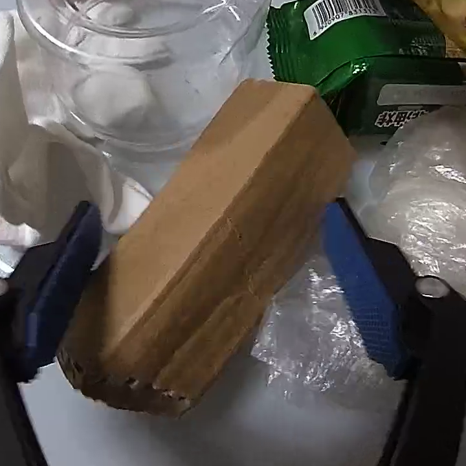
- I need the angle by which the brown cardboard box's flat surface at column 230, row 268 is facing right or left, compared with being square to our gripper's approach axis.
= 36 deg right
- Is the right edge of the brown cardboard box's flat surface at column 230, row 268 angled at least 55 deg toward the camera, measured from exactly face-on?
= no
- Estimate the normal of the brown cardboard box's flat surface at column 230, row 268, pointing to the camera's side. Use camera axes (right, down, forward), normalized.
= (0.63, 0.25, -0.73)
